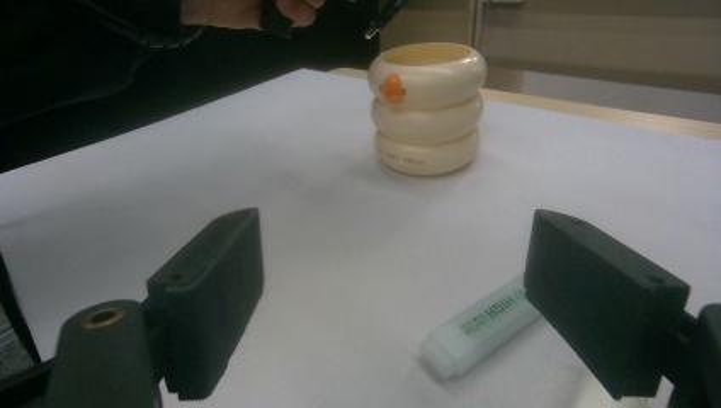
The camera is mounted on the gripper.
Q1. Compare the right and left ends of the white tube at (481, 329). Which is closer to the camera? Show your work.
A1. Ends: right (534, 291); left (429, 365)
Axis, left to right (right, down, forward): x=0.85, y=-0.38, z=0.37
Result: left

